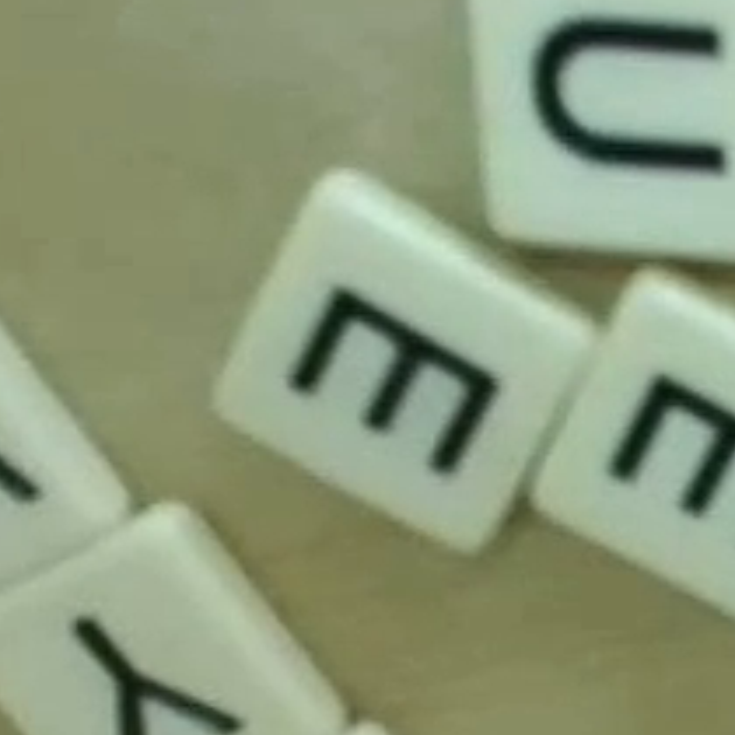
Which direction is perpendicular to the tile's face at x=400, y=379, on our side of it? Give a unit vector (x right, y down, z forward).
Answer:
(-0.34, 0.33, -0.88)
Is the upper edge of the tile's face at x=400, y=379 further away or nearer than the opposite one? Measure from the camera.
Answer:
Nearer.
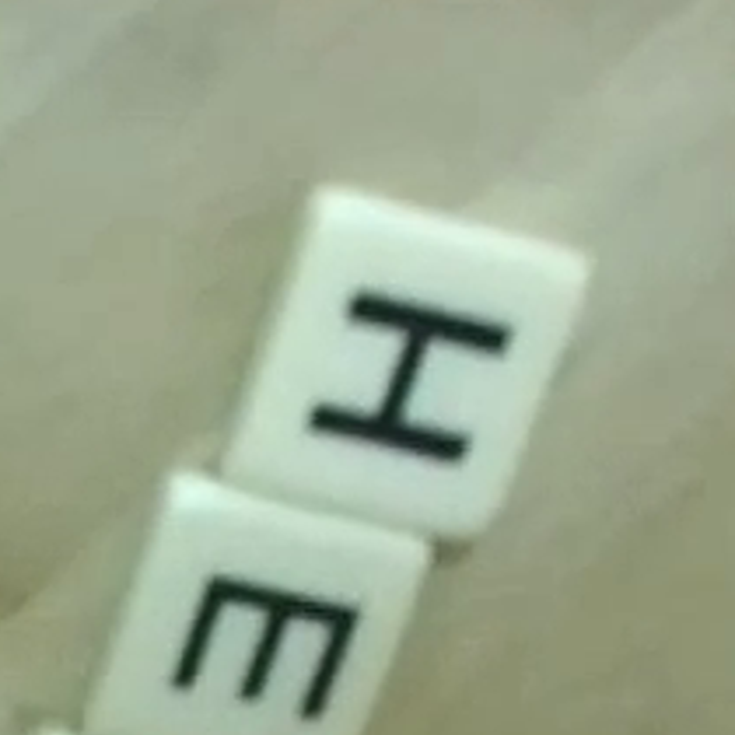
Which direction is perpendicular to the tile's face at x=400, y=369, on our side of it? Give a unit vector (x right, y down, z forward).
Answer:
(0.38, 0.19, -0.91)
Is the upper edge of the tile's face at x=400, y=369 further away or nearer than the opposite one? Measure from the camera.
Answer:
Nearer.
